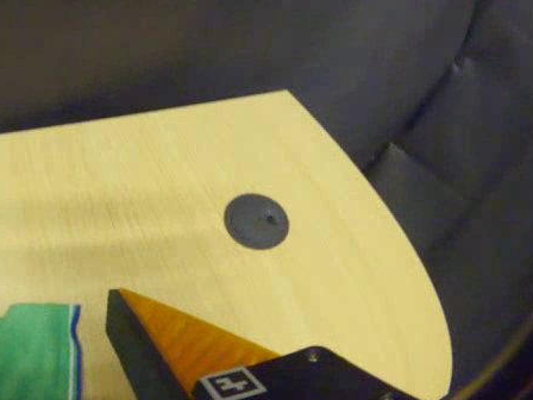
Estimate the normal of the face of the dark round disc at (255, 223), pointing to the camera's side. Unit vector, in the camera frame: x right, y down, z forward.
(0.40, -0.53, -0.75)
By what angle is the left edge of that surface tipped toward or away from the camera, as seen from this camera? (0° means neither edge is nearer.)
toward the camera by 26 degrees
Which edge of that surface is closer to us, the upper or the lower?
the lower edge
